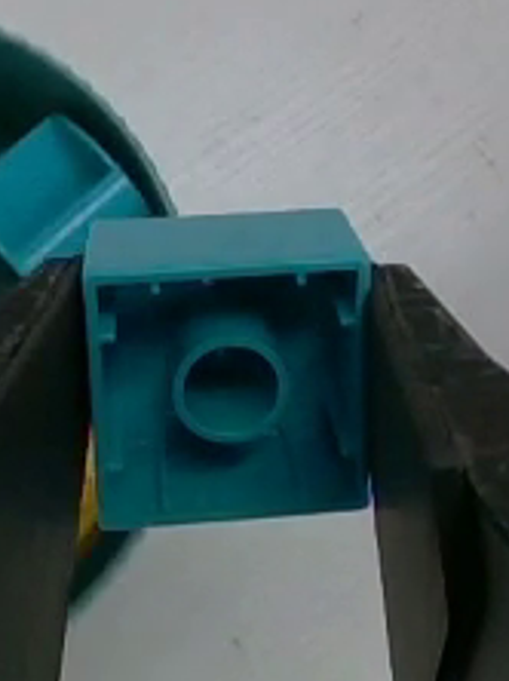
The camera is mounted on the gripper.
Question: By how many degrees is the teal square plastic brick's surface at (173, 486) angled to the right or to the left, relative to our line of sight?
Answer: 1 deg right

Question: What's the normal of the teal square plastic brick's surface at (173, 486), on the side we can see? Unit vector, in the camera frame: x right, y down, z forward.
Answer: x=0.08, y=0.06, z=-0.99

